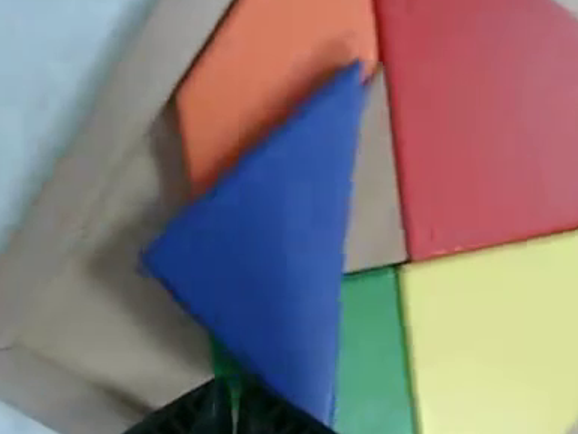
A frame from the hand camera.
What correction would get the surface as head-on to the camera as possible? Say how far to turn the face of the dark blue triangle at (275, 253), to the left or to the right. turn it 1° to the left
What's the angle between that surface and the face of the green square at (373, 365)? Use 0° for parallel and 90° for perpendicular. 1°
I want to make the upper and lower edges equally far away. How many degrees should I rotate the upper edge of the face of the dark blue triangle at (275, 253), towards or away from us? turn it 5° away from us
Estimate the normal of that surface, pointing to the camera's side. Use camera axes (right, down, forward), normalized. (0.04, 0.04, -1.00)
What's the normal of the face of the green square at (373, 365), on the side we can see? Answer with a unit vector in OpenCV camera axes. (0.06, 0.05, -1.00)
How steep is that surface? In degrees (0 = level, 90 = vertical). 2°
